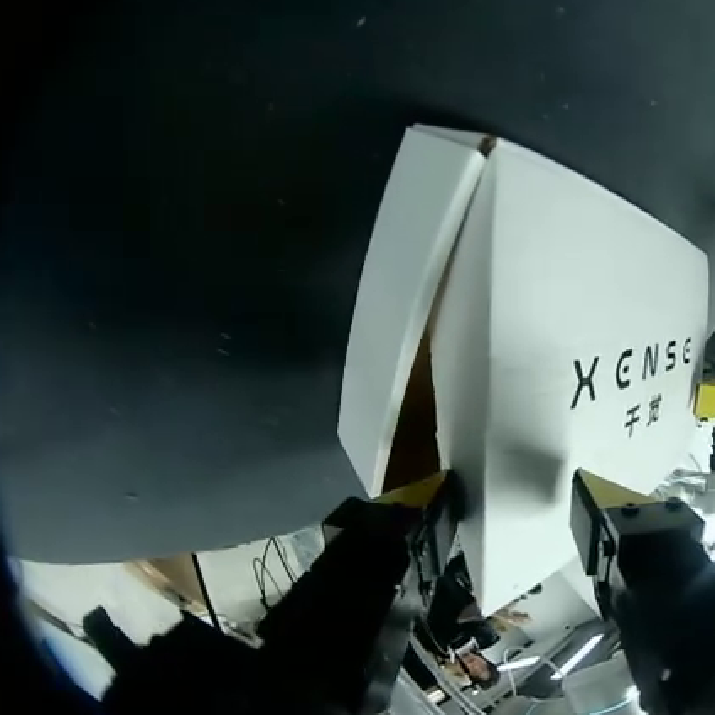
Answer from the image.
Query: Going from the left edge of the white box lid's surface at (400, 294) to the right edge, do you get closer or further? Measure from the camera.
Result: closer
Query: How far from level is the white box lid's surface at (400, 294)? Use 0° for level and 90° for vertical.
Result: 85 degrees
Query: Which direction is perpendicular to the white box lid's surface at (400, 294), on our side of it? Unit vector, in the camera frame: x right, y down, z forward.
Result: (-0.90, 0.14, -0.42)
